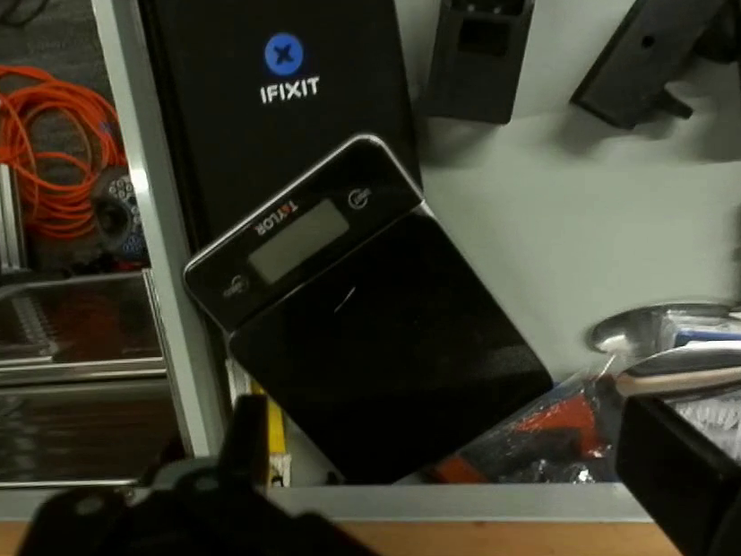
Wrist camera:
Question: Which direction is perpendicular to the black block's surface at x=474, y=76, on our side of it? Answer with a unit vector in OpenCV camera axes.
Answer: (-0.12, 0.23, -0.97)

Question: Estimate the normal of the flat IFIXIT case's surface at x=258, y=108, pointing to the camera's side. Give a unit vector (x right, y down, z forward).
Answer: (-0.09, 0.22, -0.97)

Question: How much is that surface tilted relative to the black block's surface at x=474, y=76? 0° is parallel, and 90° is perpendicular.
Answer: 2 deg

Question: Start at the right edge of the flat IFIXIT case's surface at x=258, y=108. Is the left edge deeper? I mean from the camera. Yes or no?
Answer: Yes

